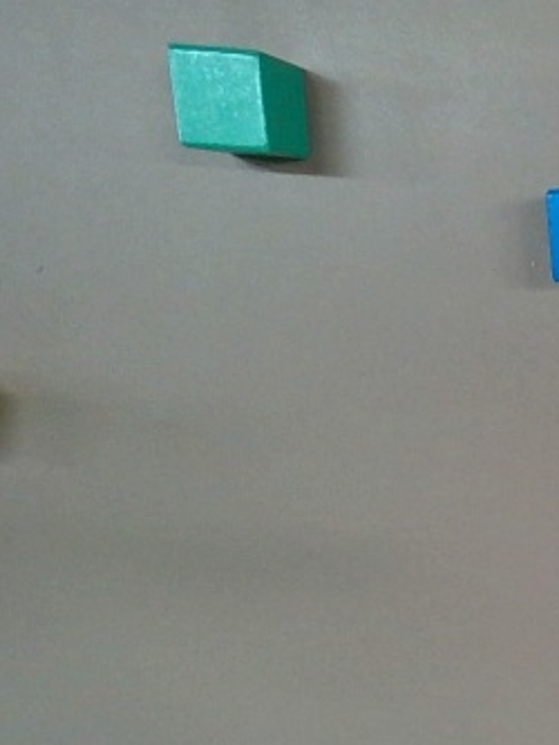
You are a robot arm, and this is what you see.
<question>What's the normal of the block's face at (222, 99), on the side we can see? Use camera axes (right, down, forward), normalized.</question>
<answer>x=-0.44, y=0.18, z=-0.88</answer>
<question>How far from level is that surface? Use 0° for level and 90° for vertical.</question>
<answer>1°.</answer>
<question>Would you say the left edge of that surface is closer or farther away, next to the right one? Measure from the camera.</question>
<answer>Farther away.</answer>
